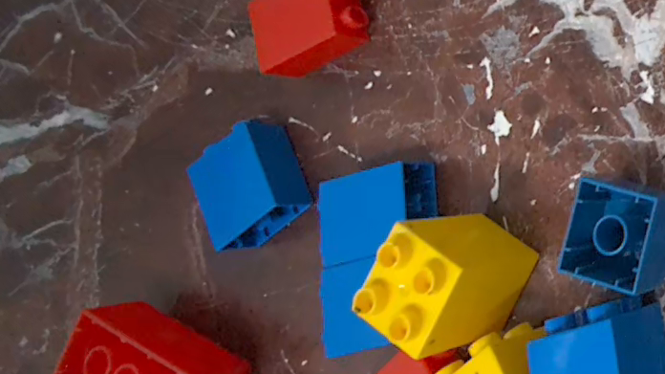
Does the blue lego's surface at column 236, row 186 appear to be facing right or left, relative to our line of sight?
left
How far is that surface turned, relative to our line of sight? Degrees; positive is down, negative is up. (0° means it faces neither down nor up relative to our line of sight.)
-3
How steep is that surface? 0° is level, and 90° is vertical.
0°
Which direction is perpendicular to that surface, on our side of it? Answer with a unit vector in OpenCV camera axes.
(-0.76, -0.02, -0.65)
